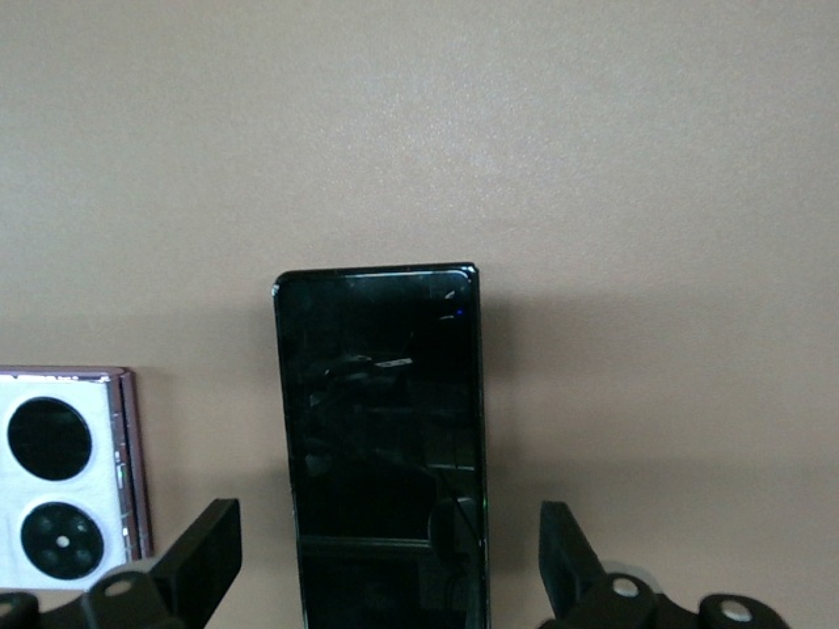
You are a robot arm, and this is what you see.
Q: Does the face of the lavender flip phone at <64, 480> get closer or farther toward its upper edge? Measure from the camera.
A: Closer
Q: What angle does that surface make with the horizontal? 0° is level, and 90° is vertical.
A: 0°
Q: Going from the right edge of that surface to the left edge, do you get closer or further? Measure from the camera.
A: Further
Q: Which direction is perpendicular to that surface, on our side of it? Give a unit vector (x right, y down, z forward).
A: [-0.07, 0.15, -0.99]
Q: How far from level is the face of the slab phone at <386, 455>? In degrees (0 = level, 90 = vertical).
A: 1°
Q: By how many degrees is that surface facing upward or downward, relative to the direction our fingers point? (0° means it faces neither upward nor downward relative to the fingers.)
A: 4° down
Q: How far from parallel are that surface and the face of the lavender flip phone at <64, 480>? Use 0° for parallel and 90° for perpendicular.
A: 1°
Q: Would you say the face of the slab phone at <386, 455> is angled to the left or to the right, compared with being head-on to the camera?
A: Left
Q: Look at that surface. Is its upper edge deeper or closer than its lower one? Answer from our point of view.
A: Closer
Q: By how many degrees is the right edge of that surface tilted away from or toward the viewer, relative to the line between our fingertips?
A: 5° toward
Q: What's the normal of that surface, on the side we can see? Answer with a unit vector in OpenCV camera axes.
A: [-0.09, 0.15, -0.98]
